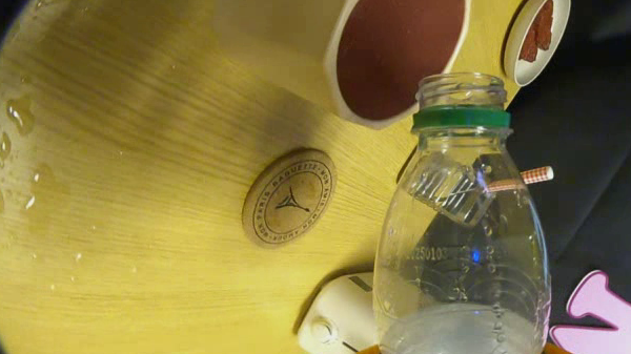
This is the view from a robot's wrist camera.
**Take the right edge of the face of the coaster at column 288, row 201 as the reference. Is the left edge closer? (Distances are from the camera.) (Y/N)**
Y

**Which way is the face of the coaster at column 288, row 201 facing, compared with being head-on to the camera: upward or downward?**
Downward.

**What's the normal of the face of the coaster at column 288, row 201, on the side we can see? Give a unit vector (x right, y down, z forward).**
x=0.70, y=0.35, z=-0.62

